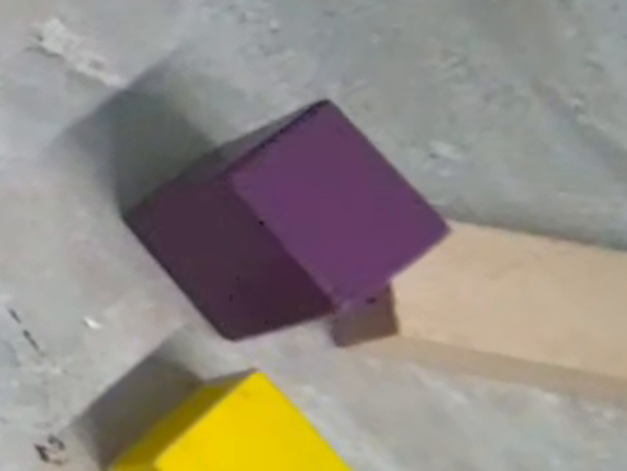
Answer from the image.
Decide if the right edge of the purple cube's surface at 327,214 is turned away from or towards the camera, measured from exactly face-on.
away

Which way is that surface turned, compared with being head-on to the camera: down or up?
up

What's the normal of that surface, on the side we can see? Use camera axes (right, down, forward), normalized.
[0.62, -0.25, -0.74]

